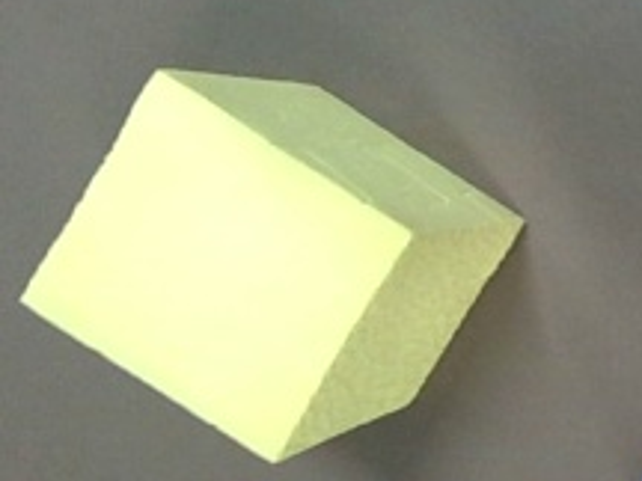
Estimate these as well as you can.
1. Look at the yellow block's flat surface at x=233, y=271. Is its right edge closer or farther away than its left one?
closer
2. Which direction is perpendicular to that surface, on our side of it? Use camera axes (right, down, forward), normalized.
x=-0.48, y=0.07, z=-0.88
